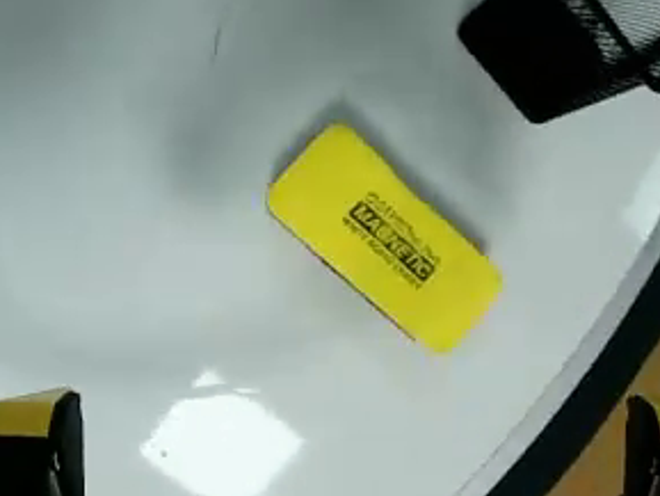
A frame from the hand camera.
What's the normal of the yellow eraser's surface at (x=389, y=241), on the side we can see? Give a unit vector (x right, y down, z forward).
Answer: [0.12, 0.03, -0.99]
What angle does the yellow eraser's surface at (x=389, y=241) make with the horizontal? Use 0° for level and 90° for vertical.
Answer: 2°
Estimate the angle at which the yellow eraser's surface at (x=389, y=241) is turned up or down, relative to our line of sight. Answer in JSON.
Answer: {"direction": "down", "degrees": 1}
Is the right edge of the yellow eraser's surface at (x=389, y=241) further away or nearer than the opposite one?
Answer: Further away
